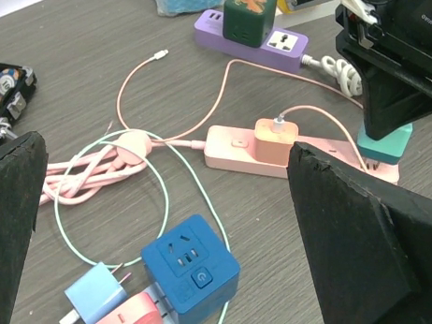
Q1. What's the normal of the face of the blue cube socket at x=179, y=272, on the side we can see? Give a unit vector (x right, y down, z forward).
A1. [0.02, -0.55, -0.83]

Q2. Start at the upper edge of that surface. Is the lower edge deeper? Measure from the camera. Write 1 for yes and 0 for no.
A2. 0

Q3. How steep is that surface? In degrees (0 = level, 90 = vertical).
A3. 2°.

